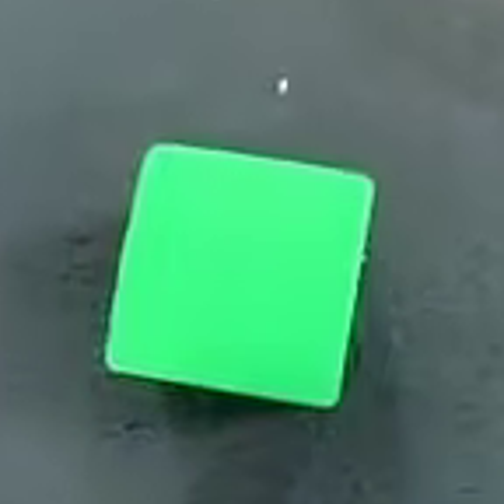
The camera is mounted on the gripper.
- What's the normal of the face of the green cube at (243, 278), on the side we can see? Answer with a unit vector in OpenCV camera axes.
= (-0.11, -0.19, -0.98)
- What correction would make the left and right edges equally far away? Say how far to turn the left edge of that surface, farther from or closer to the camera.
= Turn it 7° closer to the camera
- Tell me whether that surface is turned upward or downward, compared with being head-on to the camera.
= Up
